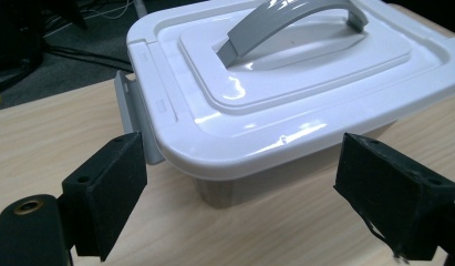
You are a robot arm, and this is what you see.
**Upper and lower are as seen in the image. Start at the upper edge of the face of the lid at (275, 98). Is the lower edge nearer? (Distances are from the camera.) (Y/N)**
Y

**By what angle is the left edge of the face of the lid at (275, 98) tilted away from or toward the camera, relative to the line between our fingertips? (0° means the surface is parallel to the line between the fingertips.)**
0°

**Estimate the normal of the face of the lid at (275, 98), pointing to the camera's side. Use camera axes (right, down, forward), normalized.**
[0.02, -0.58, -0.81]

